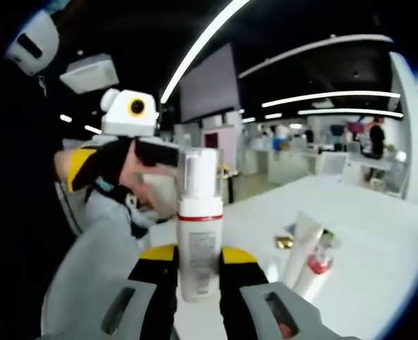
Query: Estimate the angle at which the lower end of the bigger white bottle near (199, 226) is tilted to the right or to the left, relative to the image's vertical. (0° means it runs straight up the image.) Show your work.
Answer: Ends: lower (198, 302); upper (200, 148)
Result: 1° left
